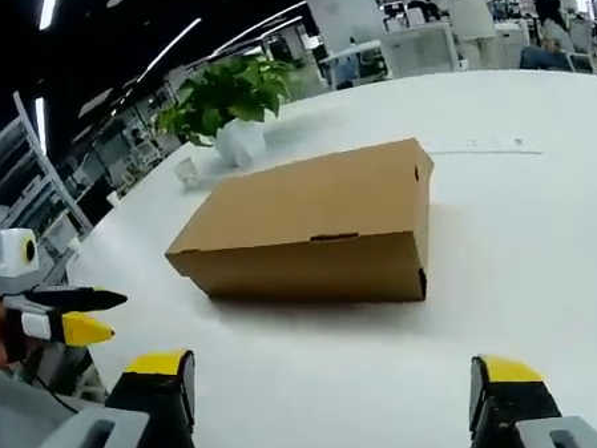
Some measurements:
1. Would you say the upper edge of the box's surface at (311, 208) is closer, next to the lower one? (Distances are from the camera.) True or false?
false
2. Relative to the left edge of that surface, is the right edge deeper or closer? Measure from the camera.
closer
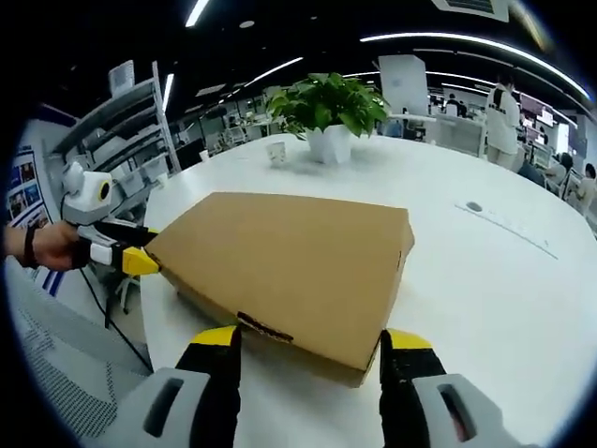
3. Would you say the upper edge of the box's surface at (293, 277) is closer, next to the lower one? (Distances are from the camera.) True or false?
false
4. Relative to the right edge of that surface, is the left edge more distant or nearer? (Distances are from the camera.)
more distant
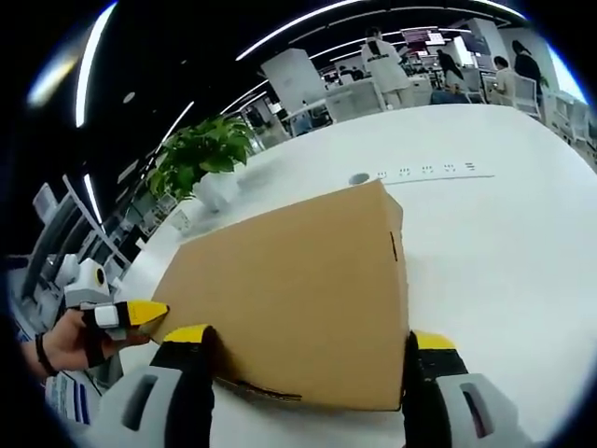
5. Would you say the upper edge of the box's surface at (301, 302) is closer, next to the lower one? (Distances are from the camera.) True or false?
false
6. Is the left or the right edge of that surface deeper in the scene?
the left edge
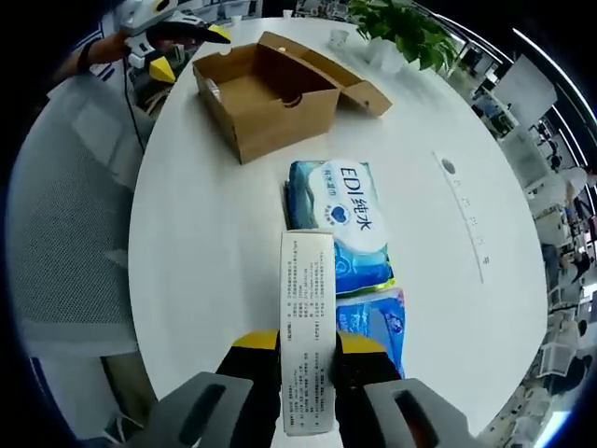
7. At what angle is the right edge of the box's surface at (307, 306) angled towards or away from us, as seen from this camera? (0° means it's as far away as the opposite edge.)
4° away from us
